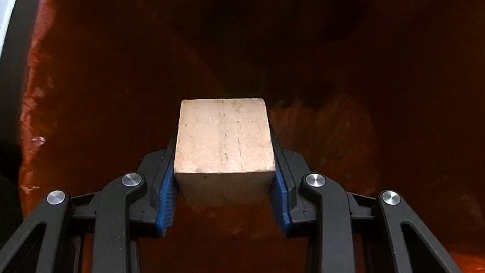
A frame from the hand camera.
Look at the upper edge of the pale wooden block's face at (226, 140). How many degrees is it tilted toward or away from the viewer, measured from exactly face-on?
31 degrees away from the viewer
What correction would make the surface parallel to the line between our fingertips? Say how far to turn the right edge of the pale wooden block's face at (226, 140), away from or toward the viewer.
turn it 2 degrees away from the viewer
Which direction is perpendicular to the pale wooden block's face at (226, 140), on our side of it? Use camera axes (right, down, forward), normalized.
x=0.03, y=-0.53, z=-0.85
